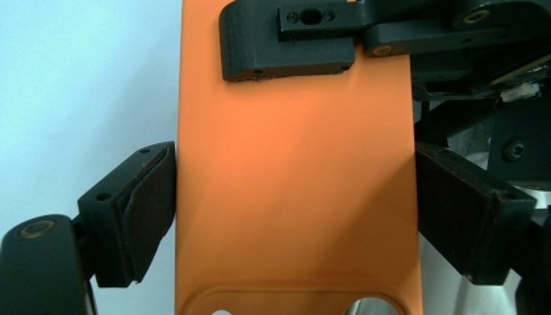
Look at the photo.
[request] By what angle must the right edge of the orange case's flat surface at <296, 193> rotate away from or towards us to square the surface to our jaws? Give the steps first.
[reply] Normal (right, down, forward): [-0.01, 0.03, -1.00]
Line between the fingertips: [1.00, 0.00, 0.01]
Result: turn it 1 degree away from us
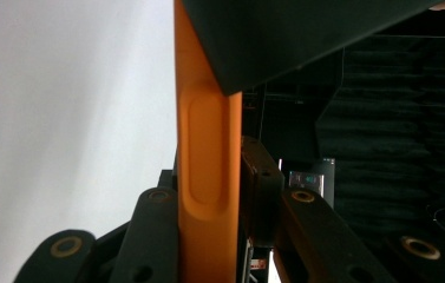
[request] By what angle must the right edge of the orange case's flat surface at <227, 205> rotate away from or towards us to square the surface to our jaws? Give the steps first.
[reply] Normal (right, down, forward): [0.09, 0.19, -0.98]
Line between the fingertips: [0.99, 0.01, 0.11]
Result: turn it 1 degree away from us
